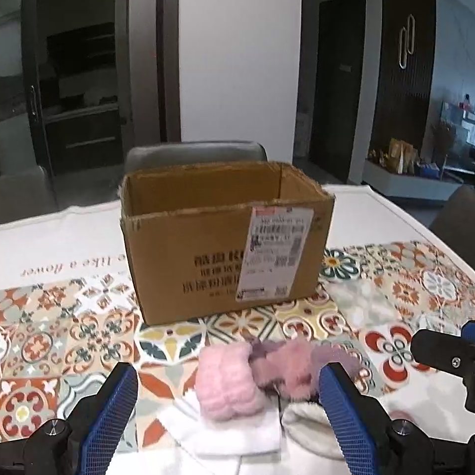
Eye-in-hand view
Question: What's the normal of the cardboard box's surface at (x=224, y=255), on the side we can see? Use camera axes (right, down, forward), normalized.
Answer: [0.29, 0.51, -0.81]

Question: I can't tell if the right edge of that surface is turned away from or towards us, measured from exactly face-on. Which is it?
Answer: Away from us

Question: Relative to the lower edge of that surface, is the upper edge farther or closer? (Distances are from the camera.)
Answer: Closer

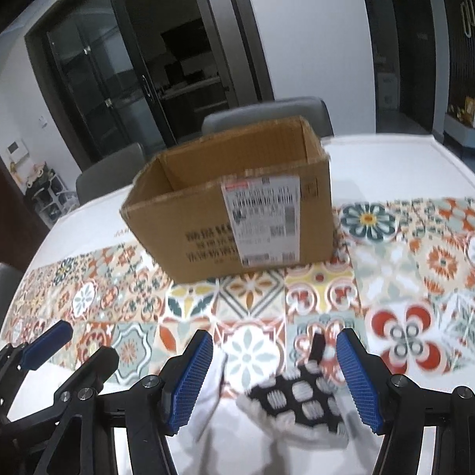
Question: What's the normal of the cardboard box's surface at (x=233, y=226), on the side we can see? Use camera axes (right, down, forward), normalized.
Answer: [-0.05, 0.71, -0.70]

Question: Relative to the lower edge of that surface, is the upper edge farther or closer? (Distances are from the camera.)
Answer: Closer

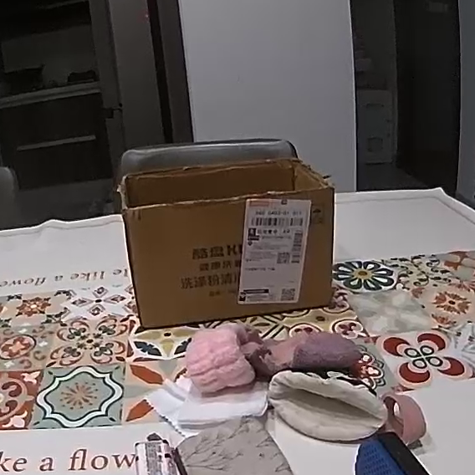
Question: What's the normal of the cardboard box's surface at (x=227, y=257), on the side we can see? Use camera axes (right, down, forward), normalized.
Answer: [0.19, 0.38, -0.90]

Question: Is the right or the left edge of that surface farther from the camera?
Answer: The right edge

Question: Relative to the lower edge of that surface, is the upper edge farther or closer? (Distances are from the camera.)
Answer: Closer

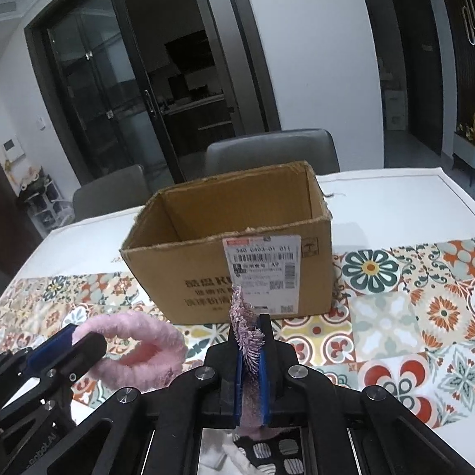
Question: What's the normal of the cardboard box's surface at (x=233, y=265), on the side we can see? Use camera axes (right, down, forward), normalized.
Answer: [-0.09, 0.63, -0.77]

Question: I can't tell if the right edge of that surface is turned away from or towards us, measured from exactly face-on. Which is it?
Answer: Towards us

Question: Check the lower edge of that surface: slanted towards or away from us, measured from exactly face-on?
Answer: Away from us

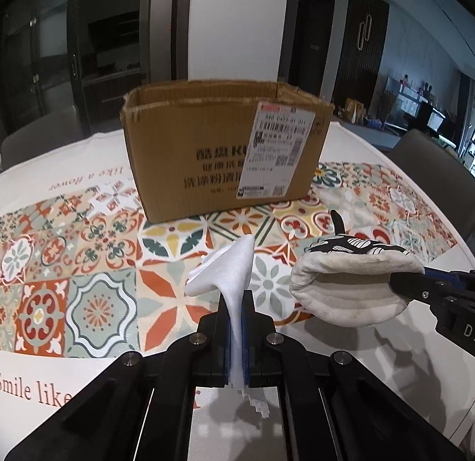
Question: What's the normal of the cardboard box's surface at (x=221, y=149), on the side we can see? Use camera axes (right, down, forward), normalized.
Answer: [0.31, 0.72, -0.62]

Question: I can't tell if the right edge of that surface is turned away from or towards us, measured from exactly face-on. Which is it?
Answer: Away from us

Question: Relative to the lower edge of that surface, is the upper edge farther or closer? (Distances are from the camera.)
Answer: Closer

